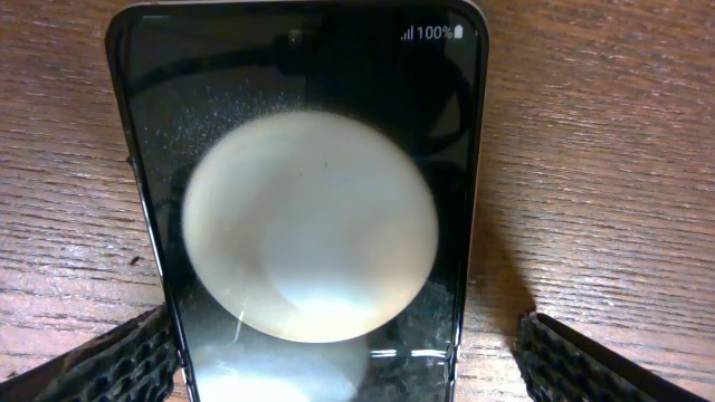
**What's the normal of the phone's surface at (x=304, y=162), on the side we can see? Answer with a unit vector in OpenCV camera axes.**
[-0.01, 0.25, -0.97]

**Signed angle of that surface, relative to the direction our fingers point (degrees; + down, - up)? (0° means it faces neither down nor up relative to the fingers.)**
-12

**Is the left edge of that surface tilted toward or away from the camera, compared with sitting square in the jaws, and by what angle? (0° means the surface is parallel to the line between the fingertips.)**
0°

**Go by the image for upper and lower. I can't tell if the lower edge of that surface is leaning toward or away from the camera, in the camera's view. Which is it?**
away from the camera

